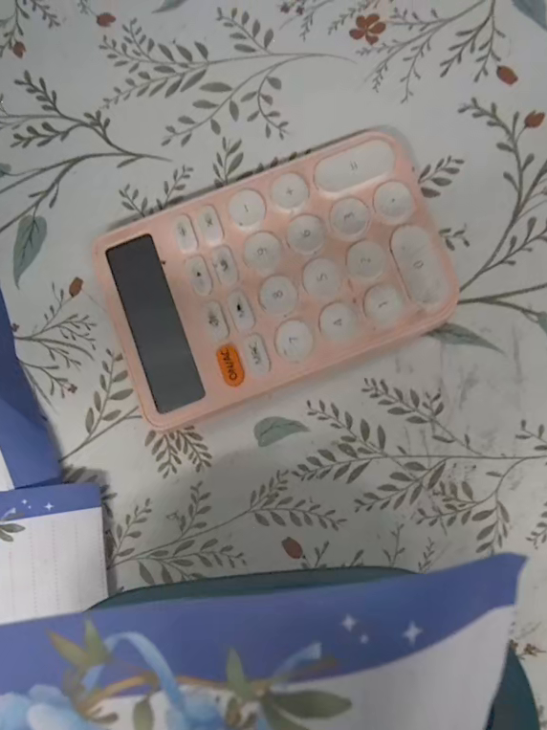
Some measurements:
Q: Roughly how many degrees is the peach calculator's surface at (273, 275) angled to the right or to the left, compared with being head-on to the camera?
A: left by 7°
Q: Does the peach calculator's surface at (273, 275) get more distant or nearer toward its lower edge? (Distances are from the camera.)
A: nearer
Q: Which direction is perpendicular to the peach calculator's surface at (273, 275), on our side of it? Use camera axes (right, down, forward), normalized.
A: x=-0.10, y=-0.39, z=-0.91
